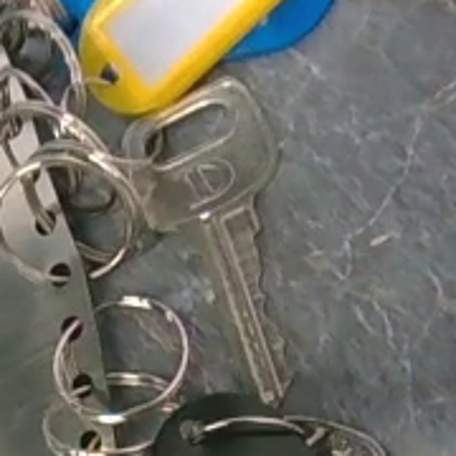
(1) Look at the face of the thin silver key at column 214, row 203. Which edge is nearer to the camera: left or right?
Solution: the right edge
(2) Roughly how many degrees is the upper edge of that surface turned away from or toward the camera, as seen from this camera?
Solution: 18° away from the camera
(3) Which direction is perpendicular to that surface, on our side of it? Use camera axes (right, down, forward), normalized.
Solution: (-0.35, -0.27, -0.90)
